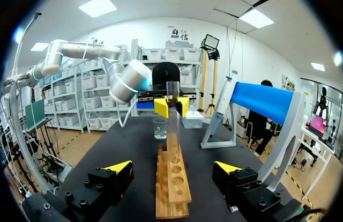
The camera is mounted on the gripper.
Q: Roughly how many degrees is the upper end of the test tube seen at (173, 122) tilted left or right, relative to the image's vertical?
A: Left by 1°
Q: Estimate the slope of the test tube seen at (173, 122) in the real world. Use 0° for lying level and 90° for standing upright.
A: 85°
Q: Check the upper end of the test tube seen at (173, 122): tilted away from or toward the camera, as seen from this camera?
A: Toward
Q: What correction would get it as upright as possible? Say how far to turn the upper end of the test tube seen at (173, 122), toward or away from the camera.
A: Turn it away from the camera by 4°
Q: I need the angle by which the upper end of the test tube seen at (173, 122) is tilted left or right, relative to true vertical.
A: Left by 2°
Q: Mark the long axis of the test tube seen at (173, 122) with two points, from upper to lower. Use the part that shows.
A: (172, 81) and (173, 163)
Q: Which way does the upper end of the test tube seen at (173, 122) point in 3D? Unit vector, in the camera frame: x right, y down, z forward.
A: (-0.02, -0.95, -0.32)
